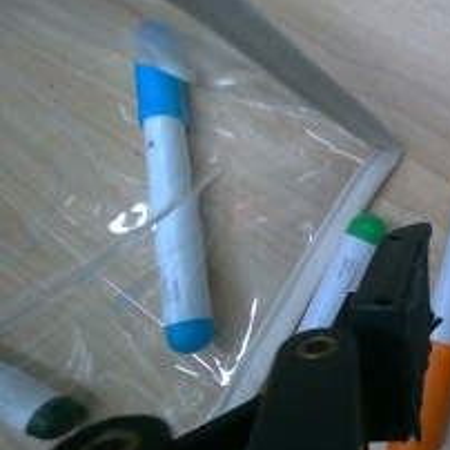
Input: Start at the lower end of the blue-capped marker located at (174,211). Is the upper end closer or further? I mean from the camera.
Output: further
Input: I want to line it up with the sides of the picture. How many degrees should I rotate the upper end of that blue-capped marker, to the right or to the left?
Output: turn it 7° to the right
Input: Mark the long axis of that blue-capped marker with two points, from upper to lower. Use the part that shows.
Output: (155,64) and (192,352)
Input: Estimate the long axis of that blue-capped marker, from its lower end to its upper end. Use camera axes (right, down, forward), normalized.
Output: [-0.13, -0.93, 0.33]
